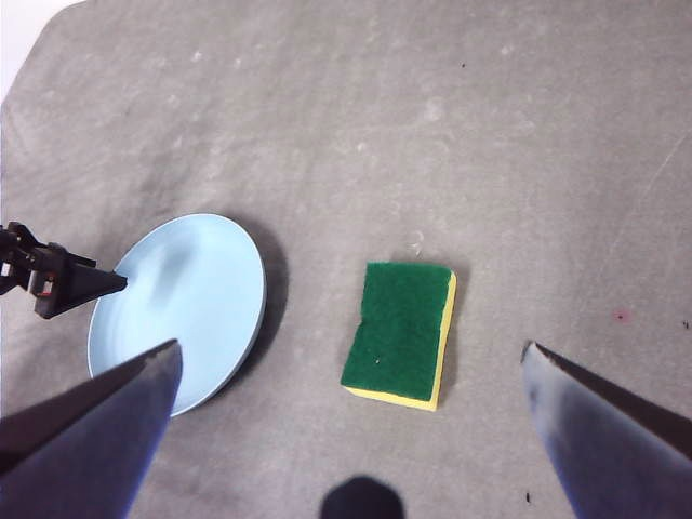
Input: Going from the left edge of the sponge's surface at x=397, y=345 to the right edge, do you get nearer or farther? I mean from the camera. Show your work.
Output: Normal (right, down, forward): (-0.40, -0.42, -0.81)
Result: Nearer
